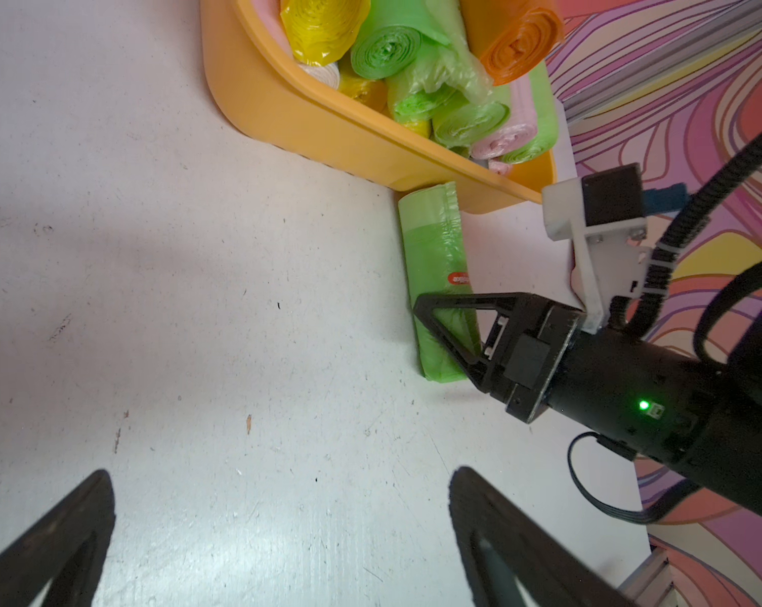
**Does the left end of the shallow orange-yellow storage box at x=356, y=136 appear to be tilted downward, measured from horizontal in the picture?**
no

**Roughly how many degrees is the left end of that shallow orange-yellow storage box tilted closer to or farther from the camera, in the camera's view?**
43 degrees closer to the camera

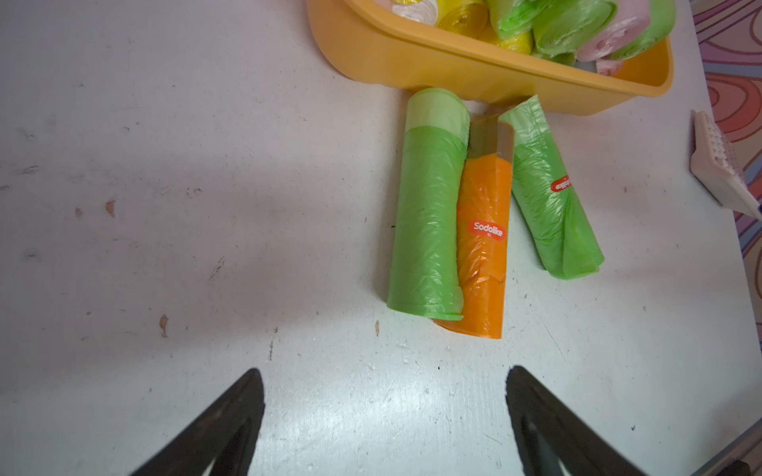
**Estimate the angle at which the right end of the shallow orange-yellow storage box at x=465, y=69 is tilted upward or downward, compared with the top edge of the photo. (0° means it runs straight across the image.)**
12 degrees downward

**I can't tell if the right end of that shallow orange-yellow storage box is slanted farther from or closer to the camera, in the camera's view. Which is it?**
farther from the camera

